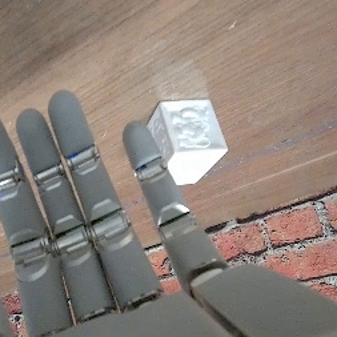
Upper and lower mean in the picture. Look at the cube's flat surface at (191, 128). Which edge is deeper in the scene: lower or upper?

Upper.

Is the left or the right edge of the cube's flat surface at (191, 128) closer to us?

Left.

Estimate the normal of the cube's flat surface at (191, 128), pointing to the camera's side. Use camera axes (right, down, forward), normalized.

[0.39, -0.55, -0.74]

